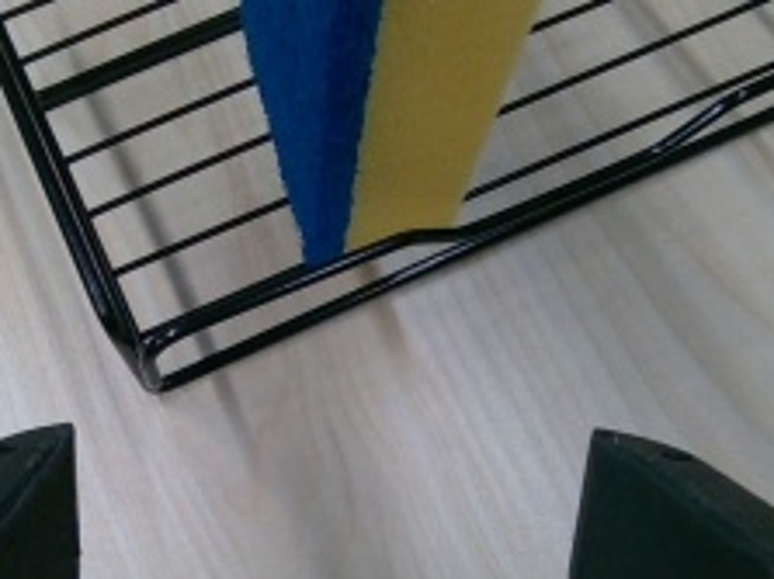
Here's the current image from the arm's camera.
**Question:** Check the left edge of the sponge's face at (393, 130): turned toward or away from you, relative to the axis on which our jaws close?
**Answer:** toward

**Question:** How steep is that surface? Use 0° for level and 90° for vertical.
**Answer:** 89 degrees

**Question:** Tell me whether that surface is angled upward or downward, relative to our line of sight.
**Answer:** down

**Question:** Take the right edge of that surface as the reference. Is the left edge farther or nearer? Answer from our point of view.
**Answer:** nearer

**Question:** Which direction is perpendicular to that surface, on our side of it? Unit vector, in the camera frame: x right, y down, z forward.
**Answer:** x=0.24, y=0.86, z=-0.45

